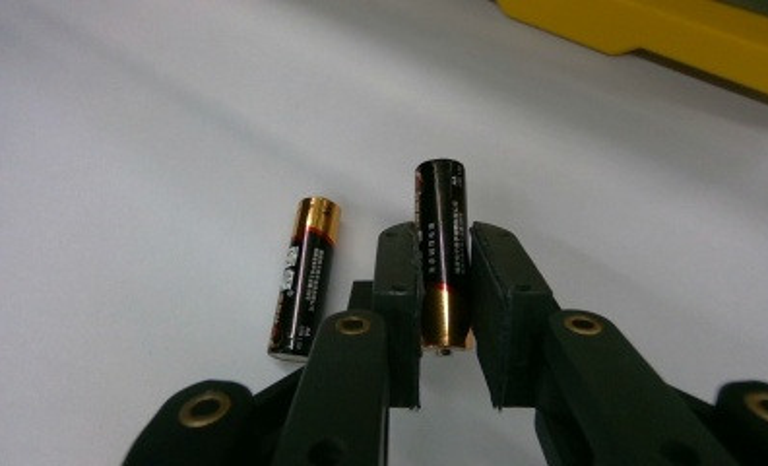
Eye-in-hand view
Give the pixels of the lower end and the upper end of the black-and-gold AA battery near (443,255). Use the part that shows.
(448,354) and (438,159)
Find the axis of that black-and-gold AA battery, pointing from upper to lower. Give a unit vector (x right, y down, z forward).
x=-0.01, y=0.91, z=-0.42
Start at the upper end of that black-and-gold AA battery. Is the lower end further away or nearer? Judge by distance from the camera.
nearer
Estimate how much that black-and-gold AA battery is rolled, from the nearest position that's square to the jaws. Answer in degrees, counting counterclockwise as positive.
1
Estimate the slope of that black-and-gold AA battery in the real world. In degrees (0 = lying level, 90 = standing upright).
1 deg
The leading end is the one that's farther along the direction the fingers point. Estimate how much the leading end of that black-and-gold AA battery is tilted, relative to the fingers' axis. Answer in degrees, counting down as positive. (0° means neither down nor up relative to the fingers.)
-48
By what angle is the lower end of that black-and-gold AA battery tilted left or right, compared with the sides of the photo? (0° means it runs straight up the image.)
right by 3 deg
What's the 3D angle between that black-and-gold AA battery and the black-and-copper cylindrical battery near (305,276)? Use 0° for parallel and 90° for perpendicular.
8 deg
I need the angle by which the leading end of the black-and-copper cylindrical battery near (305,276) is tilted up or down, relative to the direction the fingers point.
up by 49 deg
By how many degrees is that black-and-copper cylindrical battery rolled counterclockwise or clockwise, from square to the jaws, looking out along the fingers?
clockwise by 9 deg
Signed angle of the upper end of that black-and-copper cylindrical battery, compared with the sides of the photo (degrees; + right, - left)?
13
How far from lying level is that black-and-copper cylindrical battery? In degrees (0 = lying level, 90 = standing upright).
1 deg
